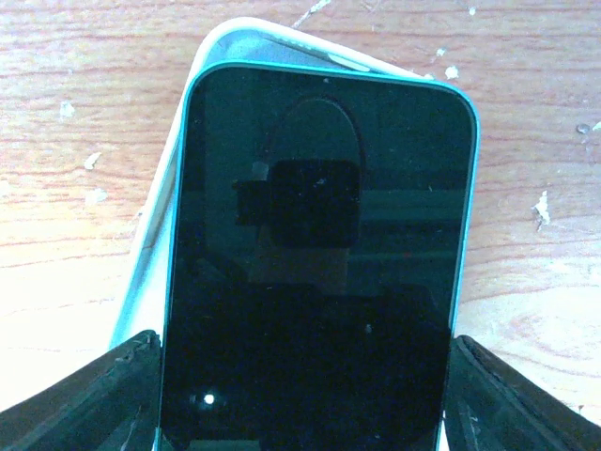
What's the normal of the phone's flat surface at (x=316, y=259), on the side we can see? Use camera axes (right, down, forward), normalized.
[0.01, -0.01, -1.00]
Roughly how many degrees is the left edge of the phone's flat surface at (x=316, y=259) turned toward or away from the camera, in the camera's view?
Toward by 3 degrees.
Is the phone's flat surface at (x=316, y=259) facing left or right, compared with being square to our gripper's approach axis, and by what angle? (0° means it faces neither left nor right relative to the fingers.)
Right by 2 degrees.
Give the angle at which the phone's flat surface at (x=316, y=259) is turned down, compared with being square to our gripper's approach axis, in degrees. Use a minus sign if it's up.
-29
